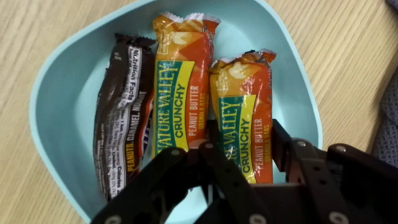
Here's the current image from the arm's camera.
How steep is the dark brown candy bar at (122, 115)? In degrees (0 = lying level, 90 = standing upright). 2 deg
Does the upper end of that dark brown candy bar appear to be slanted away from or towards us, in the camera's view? Towards
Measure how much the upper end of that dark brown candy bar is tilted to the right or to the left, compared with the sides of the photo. 9 deg right
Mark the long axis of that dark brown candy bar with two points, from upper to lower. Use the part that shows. (135, 34) and (108, 201)
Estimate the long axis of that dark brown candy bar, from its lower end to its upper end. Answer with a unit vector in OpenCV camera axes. (0.20, -0.97, -0.13)
